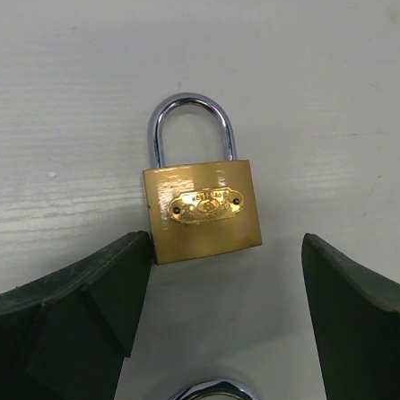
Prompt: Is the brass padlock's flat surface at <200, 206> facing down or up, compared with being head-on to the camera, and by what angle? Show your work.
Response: Normal (right, down, forward): [0.23, -0.08, -0.97]
Result: Up by 4 degrees

